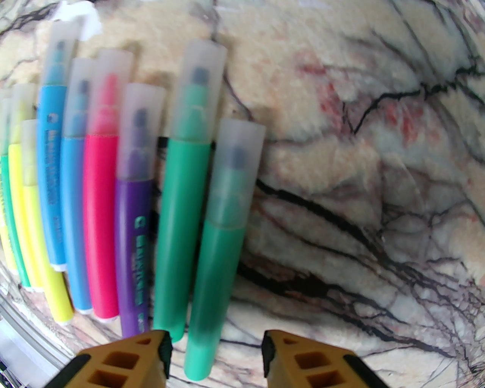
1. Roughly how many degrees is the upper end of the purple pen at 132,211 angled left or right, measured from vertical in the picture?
Right by 2 degrees.
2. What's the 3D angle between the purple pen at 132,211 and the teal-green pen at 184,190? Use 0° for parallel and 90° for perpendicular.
3 degrees.
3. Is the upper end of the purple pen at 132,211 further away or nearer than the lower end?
Nearer.
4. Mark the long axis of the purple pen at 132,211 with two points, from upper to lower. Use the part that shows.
145,84 and 136,337
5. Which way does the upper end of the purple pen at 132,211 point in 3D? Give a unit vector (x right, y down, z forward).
(0.15, -0.97, -0.21)
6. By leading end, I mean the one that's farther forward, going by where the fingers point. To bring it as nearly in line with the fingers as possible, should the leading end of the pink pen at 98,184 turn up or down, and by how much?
Turn it down by 75 degrees.
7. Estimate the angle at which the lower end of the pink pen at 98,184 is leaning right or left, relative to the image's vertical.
Left by 1 degree.
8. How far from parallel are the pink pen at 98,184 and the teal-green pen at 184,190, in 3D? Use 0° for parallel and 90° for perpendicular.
3 degrees.
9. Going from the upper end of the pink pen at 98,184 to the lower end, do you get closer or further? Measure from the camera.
Further.
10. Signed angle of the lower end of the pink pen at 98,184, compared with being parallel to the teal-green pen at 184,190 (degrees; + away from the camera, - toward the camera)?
-1
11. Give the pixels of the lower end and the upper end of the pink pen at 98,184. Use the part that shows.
108,320 and 115,49
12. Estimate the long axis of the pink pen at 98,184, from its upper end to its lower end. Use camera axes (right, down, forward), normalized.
(-0.13, 0.97, 0.19)
